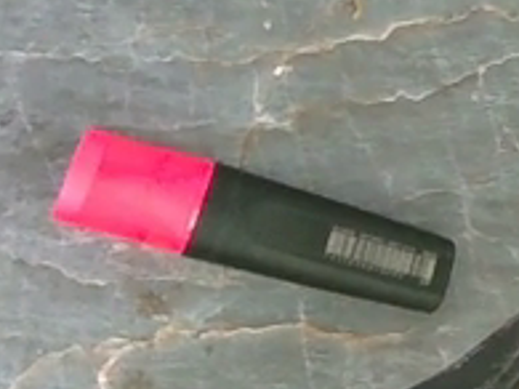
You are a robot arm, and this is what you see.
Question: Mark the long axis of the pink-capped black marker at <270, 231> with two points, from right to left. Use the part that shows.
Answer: <446, 284> and <69, 170>

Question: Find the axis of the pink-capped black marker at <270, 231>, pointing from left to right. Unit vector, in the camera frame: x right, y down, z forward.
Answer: x=0.94, y=0.33, z=0.11

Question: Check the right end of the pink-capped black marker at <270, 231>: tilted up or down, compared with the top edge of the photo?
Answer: down

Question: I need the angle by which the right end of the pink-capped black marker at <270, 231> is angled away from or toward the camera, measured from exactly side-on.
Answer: away from the camera by 8°

